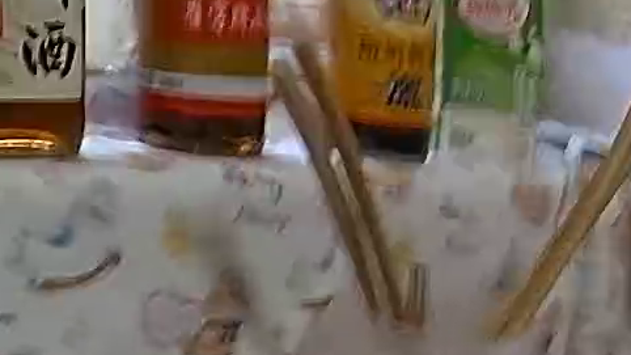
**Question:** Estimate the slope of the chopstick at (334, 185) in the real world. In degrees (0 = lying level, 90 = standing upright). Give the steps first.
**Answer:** Ends: upper (277, 58); lower (381, 317)
Axis, lower to upper (right, down, forward): [-0.35, -0.75, -0.57]
Up: [0.10, -0.99, -0.13]
Result: 51°

